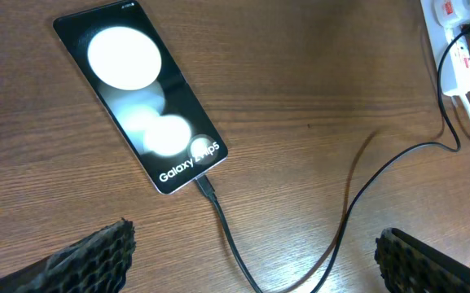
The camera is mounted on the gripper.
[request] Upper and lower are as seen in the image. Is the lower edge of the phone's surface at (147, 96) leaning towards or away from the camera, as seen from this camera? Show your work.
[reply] Normal (right, down, forward): x=0.32, y=-0.14, z=-0.94
Result: Towards the camera.
